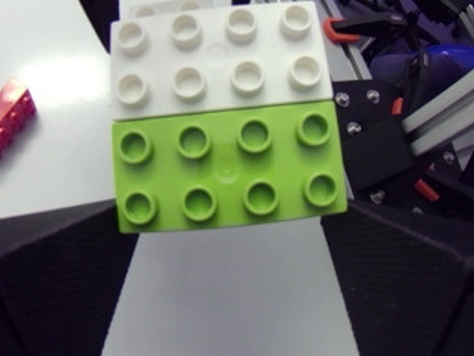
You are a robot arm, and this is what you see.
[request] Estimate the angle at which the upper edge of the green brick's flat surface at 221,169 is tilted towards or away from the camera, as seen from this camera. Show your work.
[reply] Normal (right, down, forward): [0.01, -0.01, -1.00]
Result: 2° away
